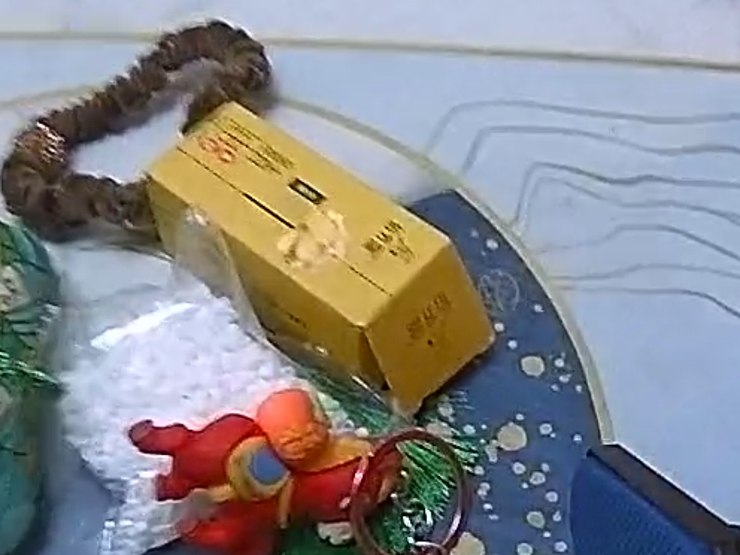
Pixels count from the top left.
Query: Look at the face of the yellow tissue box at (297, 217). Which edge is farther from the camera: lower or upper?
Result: Upper.
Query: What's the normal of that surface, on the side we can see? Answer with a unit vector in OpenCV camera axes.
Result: x=-0.04, y=-0.59, z=-0.80
